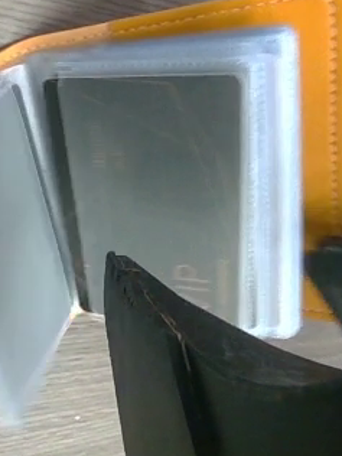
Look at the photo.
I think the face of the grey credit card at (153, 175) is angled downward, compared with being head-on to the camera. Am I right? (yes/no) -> yes
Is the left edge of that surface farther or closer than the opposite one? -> farther
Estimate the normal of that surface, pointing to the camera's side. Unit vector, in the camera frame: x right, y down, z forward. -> x=-0.32, y=0.51, z=-0.80
